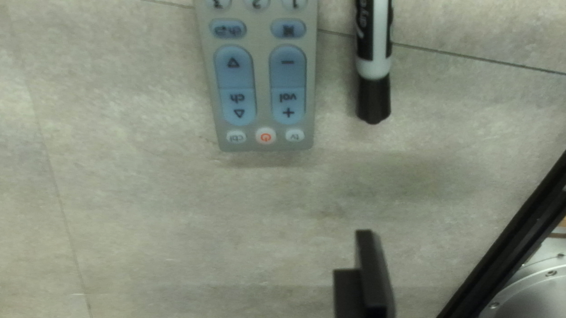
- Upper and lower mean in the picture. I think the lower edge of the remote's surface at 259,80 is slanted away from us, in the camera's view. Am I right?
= Yep
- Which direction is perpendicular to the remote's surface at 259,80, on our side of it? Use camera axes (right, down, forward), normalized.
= (0.02, 0.70, -0.72)
